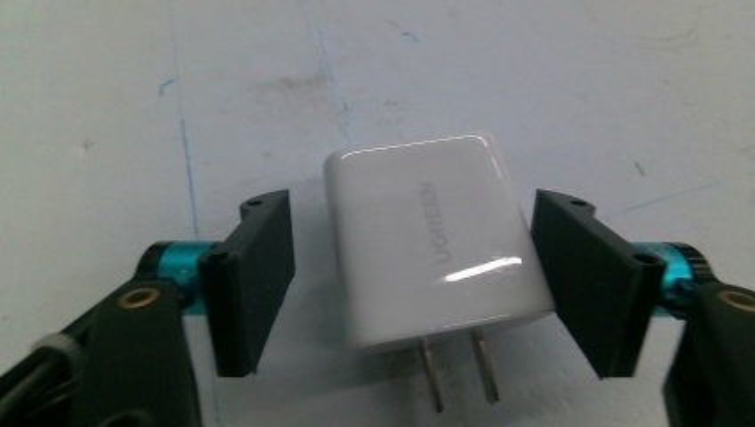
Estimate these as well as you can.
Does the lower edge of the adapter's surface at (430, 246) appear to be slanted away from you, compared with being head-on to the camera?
no
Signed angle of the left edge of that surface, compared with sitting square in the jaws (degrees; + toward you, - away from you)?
1
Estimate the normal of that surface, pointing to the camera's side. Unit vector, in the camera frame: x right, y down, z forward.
x=0.02, y=-0.43, z=-0.90
